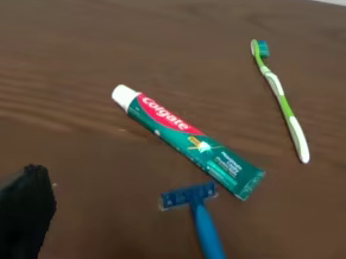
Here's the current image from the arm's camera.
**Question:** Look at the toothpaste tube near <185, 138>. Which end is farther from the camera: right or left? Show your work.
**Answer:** Ends: right <257, 187>; left <115, 89>
Axis, left to right (right, down, forward): (0.77, 0.53, -0.36)
Result: left

